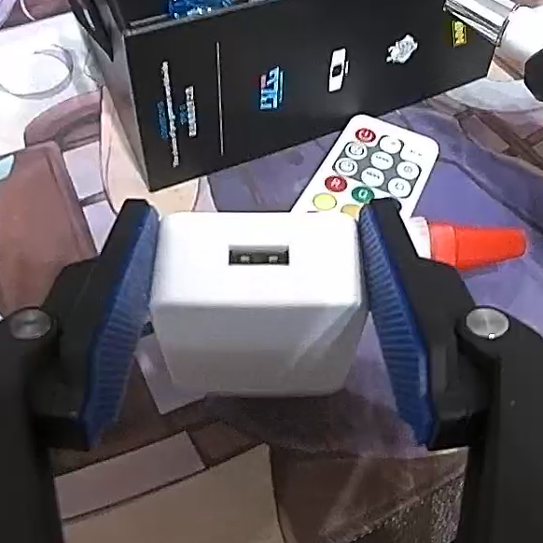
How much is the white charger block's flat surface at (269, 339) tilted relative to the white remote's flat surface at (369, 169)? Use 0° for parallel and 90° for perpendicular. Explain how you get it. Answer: Normal (right, down, forward): x=0.03, y=0.83, z=-0.56
Other normal: x=0.03, y=-0.52, z=-0.85
Result: 88°
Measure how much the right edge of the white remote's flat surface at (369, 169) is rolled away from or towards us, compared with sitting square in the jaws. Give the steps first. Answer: Normal (right, down, forward): x=0.03, y=-0.52, z=-0.85
Line between the fingertips: x=1.00, y=0.00, z=0.03
Result: 0°
